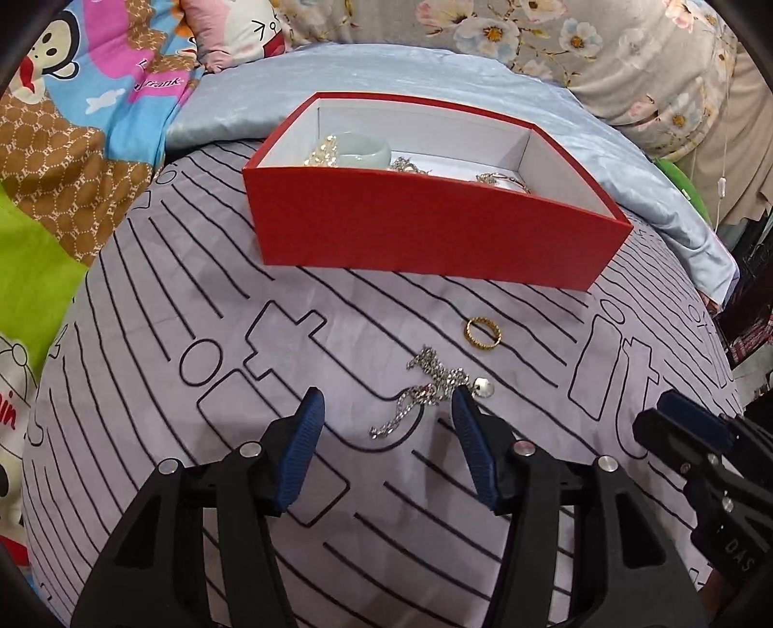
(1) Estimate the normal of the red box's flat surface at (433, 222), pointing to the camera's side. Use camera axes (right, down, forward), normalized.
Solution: x=-0.01, y=0.82, z=-0.57
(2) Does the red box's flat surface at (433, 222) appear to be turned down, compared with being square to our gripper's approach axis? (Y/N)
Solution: Y
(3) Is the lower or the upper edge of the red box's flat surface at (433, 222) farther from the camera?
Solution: lower
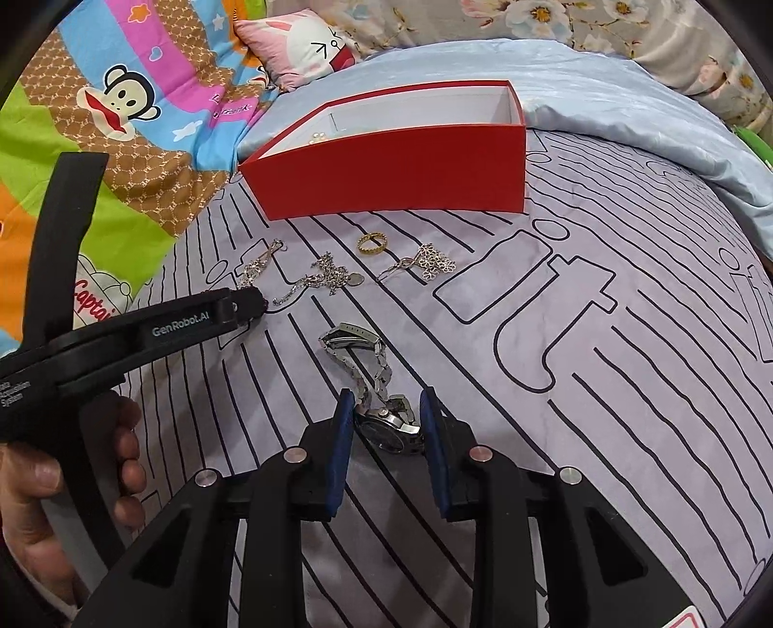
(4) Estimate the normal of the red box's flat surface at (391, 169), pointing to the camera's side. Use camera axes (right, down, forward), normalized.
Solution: x=-0.28, y=0.81, z=-0.51
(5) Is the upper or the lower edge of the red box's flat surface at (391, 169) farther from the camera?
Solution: lower
